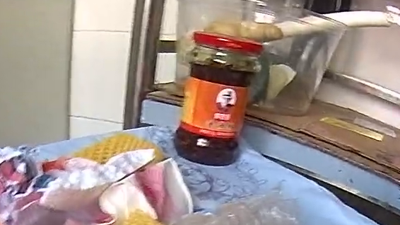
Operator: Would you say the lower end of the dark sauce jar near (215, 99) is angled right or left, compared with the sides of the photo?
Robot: left
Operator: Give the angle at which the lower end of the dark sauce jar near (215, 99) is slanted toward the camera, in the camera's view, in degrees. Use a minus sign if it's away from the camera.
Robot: -11
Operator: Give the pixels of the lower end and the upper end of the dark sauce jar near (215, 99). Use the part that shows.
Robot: (203, 164) and (228, 35)
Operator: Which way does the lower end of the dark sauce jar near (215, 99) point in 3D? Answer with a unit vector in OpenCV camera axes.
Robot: (-0.16, 0.96, 0.23)
